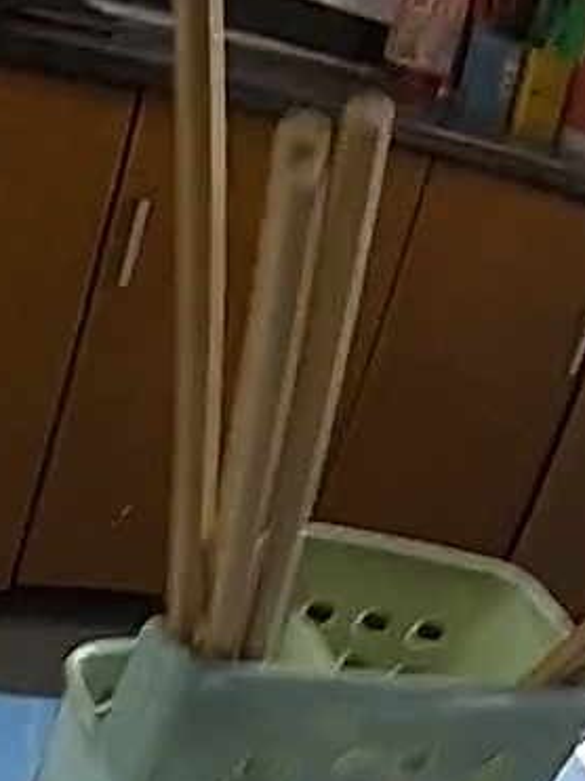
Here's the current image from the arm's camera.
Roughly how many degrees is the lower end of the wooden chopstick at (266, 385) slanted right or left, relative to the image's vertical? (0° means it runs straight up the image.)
left by 11°
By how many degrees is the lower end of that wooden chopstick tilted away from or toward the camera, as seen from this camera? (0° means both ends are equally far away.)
away from the camera by 43°
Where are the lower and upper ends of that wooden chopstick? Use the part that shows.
(209, 656) and (310, 113)
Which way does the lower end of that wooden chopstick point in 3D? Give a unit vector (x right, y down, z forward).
(-0.16, 0.74, 0.65)
